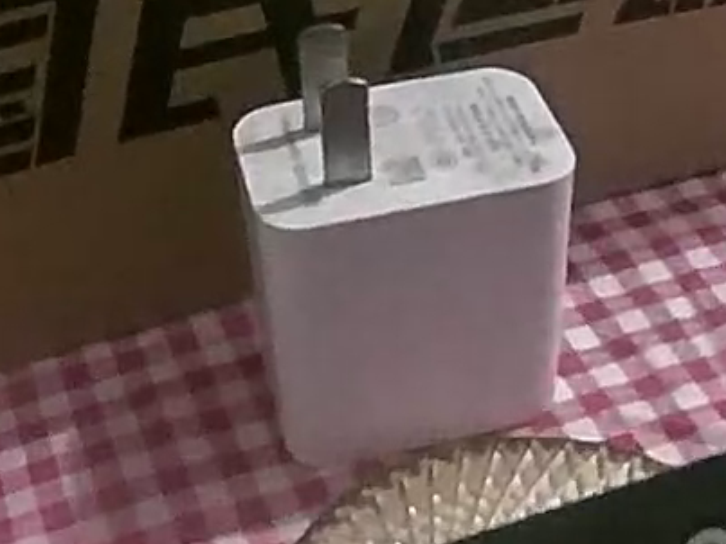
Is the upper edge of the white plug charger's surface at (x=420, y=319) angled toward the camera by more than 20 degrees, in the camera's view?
yes

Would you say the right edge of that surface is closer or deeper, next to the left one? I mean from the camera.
deeper

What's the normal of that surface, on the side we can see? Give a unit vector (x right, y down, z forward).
x=0.24, y=0.63, z=-0.73

